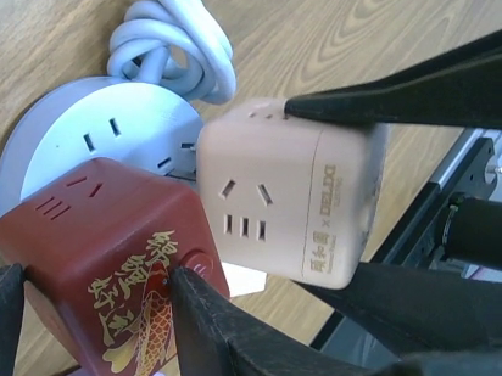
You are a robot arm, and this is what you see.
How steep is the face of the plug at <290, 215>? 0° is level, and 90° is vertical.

71 degrees

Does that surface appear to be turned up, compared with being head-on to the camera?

No

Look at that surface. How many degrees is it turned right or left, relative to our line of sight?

19 degrees left

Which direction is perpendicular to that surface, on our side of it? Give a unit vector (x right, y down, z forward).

[-0.37, 0.34, -0.87]

